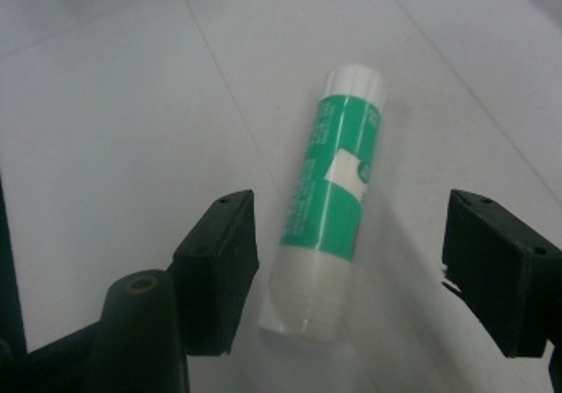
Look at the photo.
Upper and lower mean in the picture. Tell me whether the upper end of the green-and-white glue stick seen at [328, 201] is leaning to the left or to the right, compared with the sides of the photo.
Right.

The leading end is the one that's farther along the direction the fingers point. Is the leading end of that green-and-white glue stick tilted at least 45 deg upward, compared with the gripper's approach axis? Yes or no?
Yes.

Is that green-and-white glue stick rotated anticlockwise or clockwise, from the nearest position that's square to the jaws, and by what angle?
Clockwise by 16 deg.

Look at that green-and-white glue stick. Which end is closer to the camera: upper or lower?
Lower.

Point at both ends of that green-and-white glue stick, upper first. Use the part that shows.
[361, 66] and [296, 336]

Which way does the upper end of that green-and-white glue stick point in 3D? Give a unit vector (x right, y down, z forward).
x=0.26, y=-0.92, z=0.30

